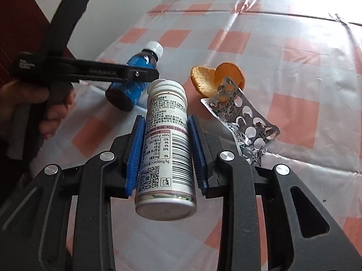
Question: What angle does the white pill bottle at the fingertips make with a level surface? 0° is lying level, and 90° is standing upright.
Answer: 12°.

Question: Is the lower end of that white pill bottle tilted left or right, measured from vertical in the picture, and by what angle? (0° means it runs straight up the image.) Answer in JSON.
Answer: {"direction": "left", "degrees": 3}

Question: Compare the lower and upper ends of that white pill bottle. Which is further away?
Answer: The upper end.

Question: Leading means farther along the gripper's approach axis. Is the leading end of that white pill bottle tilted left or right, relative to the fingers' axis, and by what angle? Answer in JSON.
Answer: {"direction": "right", "degrees": 3}

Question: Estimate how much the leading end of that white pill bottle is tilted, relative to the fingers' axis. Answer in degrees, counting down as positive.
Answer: -16

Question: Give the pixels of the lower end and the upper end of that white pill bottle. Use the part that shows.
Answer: 162,220 and 169,79

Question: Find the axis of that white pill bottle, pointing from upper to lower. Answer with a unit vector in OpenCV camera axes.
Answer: [0.02, 0.76, -0.65]

